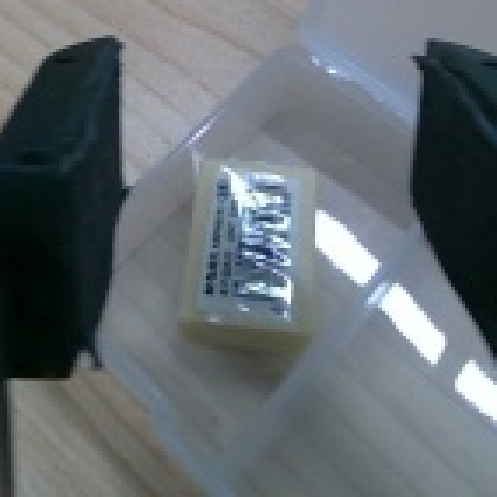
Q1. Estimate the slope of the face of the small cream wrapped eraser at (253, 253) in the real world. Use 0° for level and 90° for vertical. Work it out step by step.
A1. Normal (right, down, forward): [0.03, -0.46, -0.89]
Up: [0.02, -0.41, -0.91]
Result: 3°.

